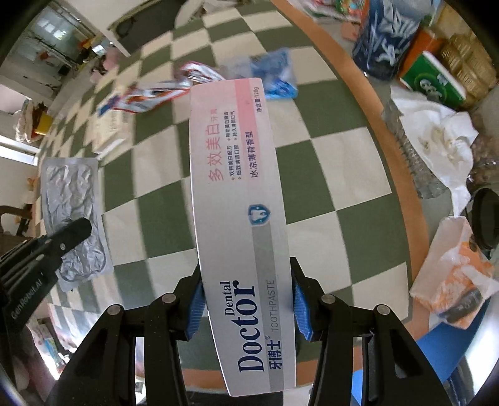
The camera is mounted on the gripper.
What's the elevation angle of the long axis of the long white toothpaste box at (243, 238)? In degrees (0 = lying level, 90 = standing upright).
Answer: 4°
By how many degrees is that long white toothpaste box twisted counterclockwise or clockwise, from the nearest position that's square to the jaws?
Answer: CCW by 7°
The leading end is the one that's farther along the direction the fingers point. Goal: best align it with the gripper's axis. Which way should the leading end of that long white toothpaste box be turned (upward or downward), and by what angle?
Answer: Turn it down by 73°
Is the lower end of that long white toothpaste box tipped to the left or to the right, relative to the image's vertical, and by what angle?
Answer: Right by 7°
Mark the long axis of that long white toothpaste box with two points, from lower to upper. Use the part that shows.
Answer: (262, 393) and (226, 80)
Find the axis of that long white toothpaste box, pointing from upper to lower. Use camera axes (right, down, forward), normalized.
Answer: (0.11, 0.99, -0.09)
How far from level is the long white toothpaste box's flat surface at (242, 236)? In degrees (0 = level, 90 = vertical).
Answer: 11°
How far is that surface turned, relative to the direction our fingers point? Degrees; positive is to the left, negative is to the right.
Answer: -1
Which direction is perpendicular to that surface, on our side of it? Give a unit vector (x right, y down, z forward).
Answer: (0.02, -0.09, -1.00)
